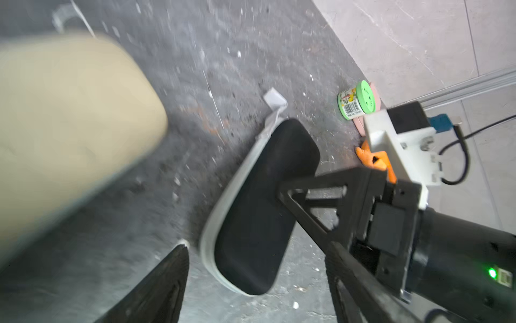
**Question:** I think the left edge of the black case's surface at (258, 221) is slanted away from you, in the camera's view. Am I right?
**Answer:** no

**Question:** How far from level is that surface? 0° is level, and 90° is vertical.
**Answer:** 3°

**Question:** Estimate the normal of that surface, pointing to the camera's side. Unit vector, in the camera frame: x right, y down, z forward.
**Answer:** (0.61, -0.14, -0.78)

